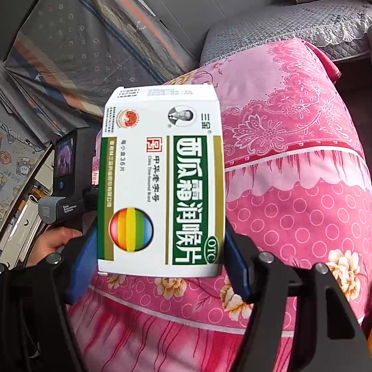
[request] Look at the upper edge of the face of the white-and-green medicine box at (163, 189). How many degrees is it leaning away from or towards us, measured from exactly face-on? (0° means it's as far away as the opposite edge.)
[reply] 5 degrees away
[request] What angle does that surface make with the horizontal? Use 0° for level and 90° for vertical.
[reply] 46 degrees
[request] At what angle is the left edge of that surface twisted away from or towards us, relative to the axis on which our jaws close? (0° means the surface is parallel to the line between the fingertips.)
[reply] 5 degrees away
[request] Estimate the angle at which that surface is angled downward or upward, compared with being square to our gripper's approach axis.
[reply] 26 degrees up
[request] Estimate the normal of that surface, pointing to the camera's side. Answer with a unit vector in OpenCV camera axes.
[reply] x=0.05, y=-0.11, z=-0.99
